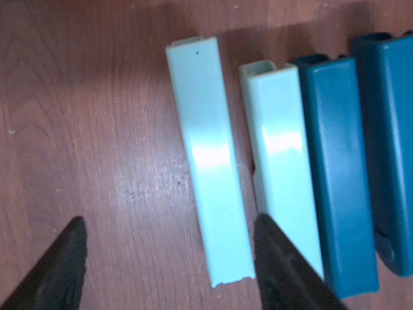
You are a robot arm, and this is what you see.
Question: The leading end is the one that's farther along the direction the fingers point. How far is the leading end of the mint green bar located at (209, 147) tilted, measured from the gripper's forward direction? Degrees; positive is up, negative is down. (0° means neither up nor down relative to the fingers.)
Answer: 71

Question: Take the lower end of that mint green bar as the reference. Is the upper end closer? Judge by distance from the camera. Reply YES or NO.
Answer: YES

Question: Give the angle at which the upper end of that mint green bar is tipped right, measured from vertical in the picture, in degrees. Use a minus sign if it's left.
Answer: -10

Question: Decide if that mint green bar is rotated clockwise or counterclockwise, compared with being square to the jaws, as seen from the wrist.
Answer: counterclockwise

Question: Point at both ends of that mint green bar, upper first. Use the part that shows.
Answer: (191, 38) and (232, 283)

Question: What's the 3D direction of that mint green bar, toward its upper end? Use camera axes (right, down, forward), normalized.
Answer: (-0.15, -0.88, -0.44)

